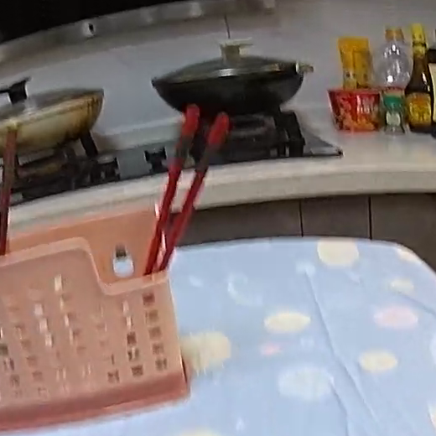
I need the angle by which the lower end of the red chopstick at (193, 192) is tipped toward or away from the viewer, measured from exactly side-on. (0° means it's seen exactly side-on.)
away from the viewer by 11°

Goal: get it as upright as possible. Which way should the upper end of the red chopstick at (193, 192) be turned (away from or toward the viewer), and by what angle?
turn it toward the viewer by 1°

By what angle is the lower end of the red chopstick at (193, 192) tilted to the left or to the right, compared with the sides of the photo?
to the left by 23°

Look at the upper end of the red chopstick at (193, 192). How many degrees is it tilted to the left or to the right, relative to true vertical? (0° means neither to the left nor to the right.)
to the right by 30°

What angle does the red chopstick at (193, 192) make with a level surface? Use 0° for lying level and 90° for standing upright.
60°

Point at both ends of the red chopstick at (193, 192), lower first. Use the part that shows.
(160, 272) and (226, 114)

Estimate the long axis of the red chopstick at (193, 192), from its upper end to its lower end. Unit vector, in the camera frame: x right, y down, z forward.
[-0.39, 0.89, 0.22]

